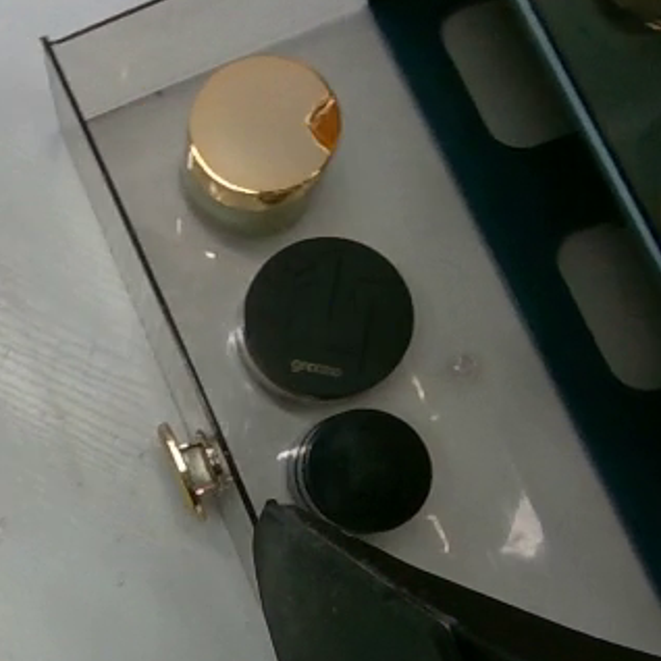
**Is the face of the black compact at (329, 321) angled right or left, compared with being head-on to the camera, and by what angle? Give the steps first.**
Normal (right, down, forward): (0.25, -0.21, -0.95)
Result: 15° right

